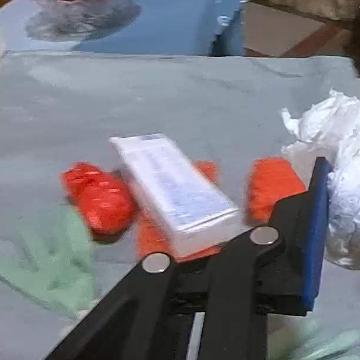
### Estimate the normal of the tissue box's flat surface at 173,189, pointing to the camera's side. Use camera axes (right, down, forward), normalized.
[0.09, -0.78, -0.62]

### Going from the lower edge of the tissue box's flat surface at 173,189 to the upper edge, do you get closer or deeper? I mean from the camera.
deeper

